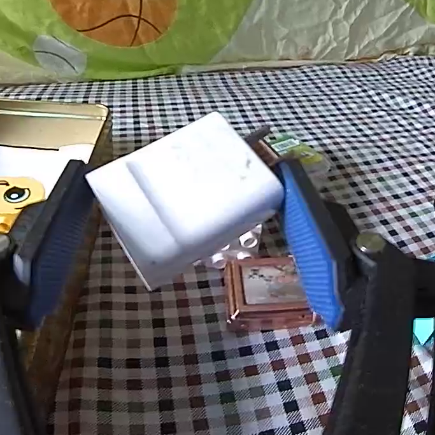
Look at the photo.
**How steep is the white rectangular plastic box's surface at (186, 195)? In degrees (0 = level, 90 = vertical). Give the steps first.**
Normal (right, down, forward): (0.08, -0.37, -0.92)
Up: (0.05, -0.74, -0.67)
Result: 26°

